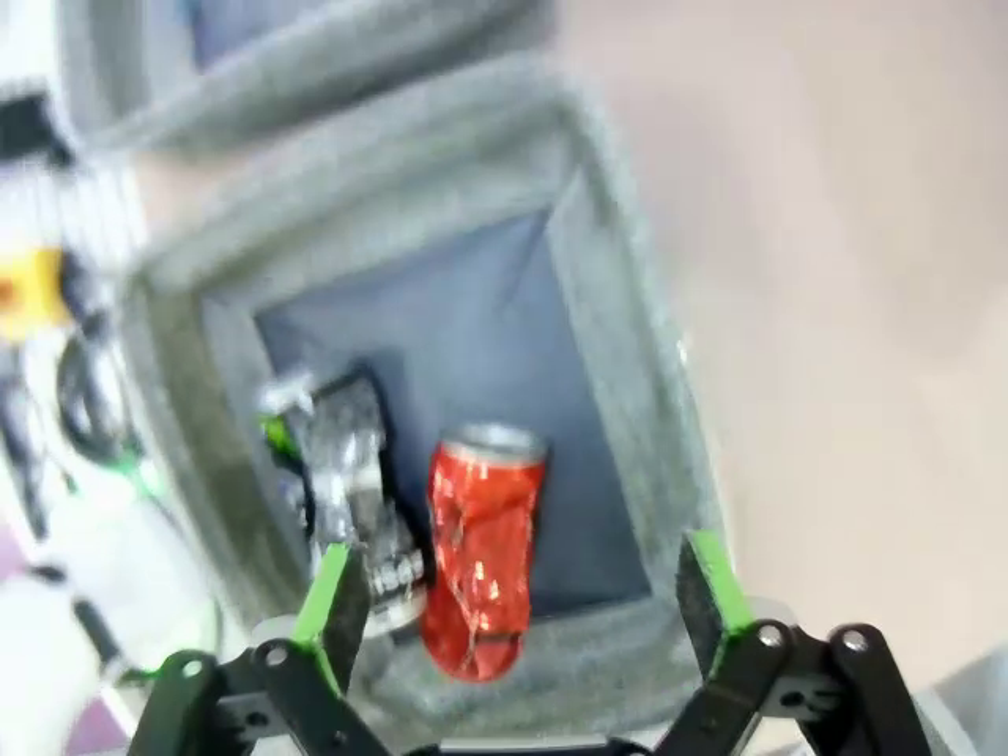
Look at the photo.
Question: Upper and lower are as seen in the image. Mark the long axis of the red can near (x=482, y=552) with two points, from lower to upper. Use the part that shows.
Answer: (x=472, y=681) and (x=492, y=424)

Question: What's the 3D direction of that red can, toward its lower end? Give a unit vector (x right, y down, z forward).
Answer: x=-0.08, y=1.00, z=0.00

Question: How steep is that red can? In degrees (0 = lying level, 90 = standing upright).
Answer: 10°

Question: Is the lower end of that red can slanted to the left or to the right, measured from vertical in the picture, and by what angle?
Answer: 4° to the left

